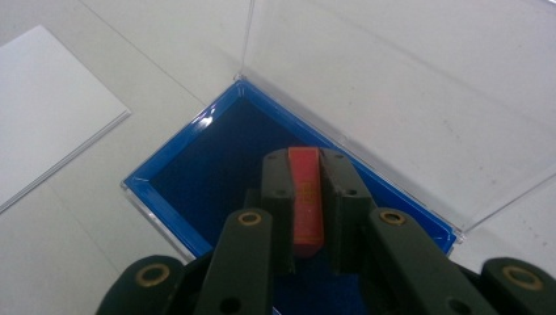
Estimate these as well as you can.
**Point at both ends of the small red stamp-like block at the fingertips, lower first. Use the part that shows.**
x=311, y=257 and x=304, y=146

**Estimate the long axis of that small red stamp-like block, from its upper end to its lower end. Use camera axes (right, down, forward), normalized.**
[0.01, 0.87, -0.50]

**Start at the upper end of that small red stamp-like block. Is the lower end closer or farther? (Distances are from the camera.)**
Closer

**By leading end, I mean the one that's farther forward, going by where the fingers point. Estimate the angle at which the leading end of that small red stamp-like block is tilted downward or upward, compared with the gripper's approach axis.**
Upward by 43 deg

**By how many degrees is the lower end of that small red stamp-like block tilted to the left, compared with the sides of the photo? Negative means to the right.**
-4

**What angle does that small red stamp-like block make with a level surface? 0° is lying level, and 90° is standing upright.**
5 deg

